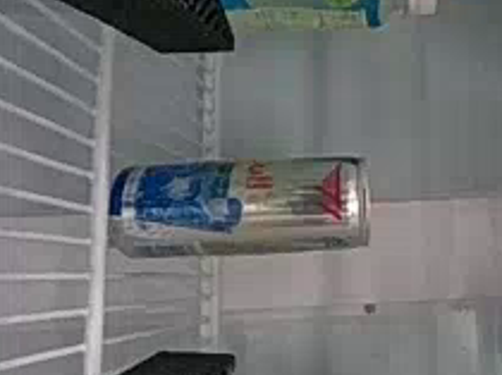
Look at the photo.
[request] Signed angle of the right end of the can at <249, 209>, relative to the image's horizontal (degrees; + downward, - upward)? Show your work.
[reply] Ends: right <369, 203>; left <109, 217>
Result: -3
